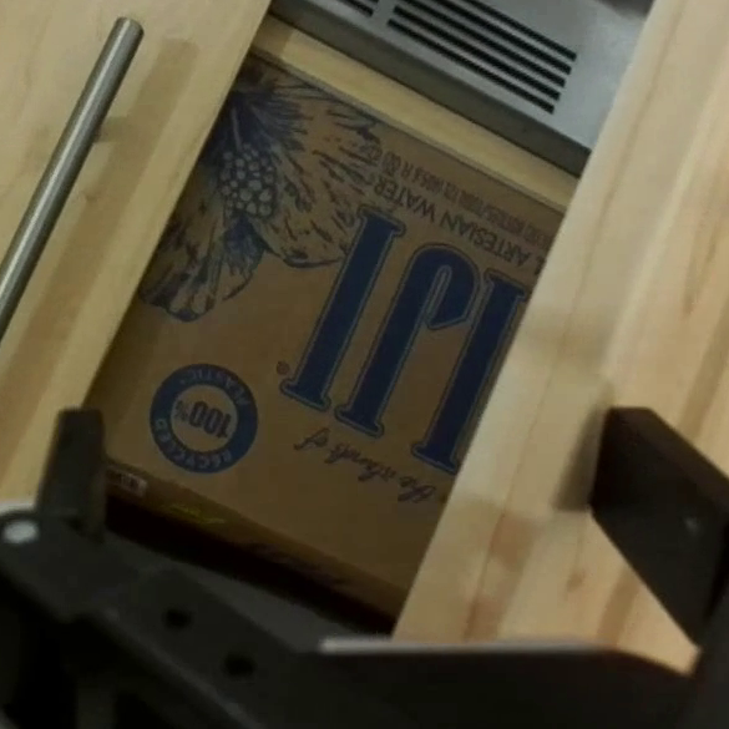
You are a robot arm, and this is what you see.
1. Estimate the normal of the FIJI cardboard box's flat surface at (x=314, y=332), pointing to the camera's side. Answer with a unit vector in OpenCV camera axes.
[0.36, -0.06, -0.93]
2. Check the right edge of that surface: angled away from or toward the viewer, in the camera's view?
Away from the viewer
